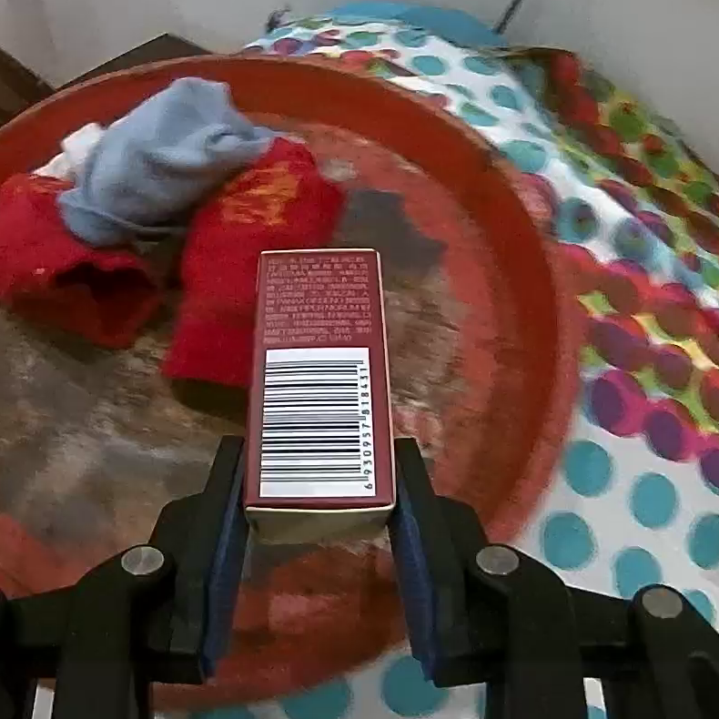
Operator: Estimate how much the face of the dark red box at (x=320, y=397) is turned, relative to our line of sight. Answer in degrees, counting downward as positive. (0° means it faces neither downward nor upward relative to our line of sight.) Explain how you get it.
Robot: Normal (right, down, forward): x=0.04, y=-0.49, z=-0.87
Result: -25
